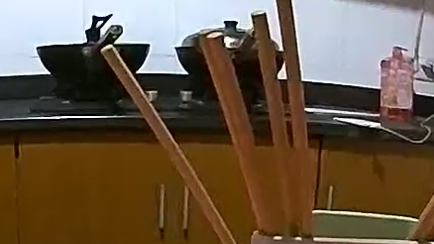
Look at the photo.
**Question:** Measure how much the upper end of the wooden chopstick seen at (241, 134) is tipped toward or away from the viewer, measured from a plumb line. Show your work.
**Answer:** Ends: upper (210, 33); lower (268, 236)
Axis, lower to upper (right, down, forward): (-0.25, -0.83, -0.50)
Up: (0.05, -1.00, -0.08)
Result: toward by 28°

